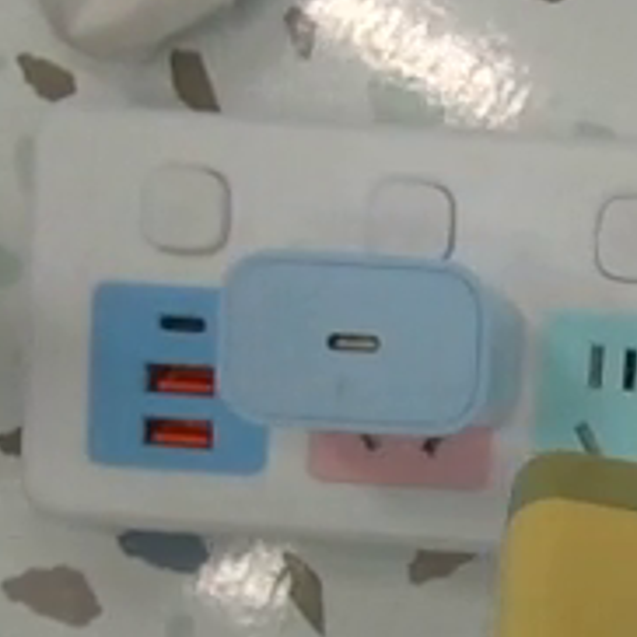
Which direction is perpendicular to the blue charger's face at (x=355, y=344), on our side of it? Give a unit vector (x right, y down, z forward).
[-0.25, -0.08, -0.96]

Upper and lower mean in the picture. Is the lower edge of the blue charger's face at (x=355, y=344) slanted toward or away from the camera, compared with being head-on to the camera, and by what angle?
3 degrees toward.

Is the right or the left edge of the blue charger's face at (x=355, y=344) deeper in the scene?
Left.

